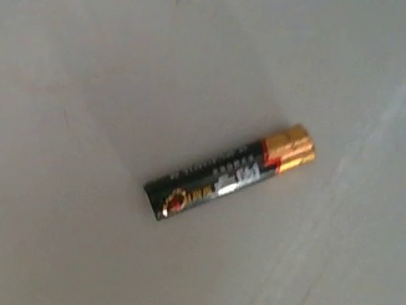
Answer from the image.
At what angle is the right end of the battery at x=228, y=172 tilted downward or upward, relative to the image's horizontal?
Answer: 21 deg up
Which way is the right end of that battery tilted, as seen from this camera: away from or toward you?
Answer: away
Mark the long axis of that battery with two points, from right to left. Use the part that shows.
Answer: x=312, y=140 and x=149, y=202
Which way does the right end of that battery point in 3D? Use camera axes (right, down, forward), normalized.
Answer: x=0.92, y=-0.36, z=0.16
